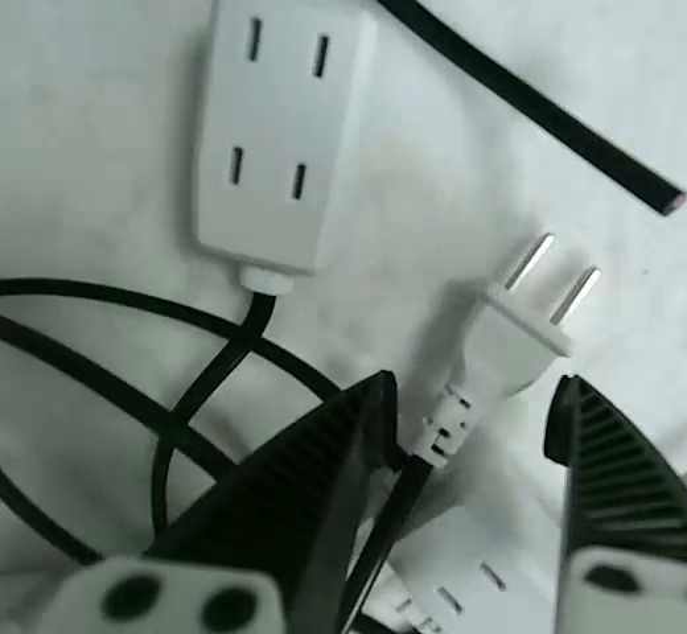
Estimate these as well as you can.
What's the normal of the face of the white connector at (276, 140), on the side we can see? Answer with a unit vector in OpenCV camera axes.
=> (-0.20, 0.24, -0.95)
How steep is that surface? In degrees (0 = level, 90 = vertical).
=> 1°
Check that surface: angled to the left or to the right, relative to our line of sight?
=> To the left
